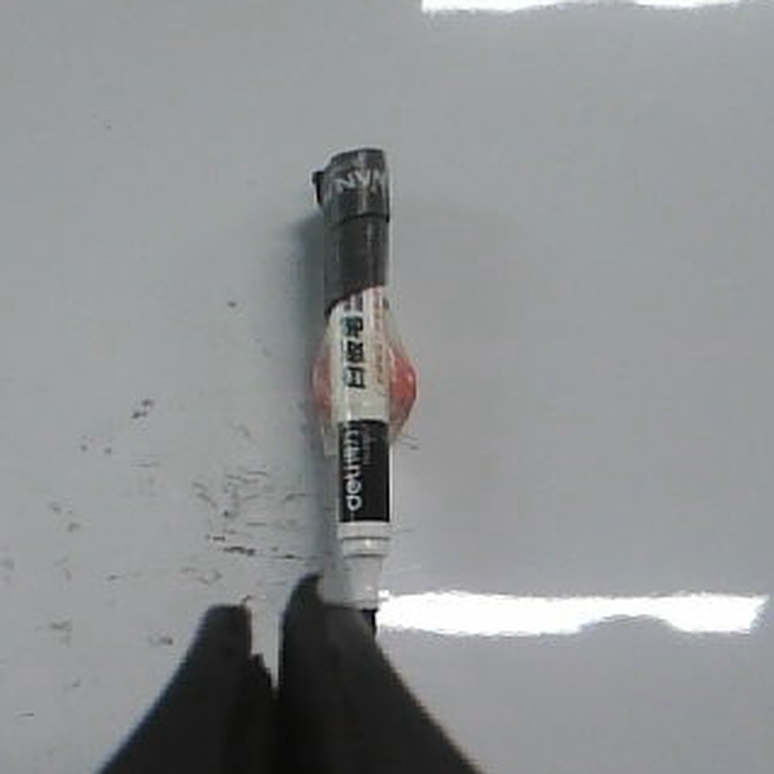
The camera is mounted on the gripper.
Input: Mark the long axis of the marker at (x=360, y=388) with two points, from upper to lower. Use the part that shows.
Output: (x=356, y=149) and (x=365, y=625)
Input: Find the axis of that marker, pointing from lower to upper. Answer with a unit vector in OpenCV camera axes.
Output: x=-0.03, y=-0.97, z=0.23
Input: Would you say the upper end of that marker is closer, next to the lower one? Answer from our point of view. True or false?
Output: False.
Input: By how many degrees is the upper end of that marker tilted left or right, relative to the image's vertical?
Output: 1° left.
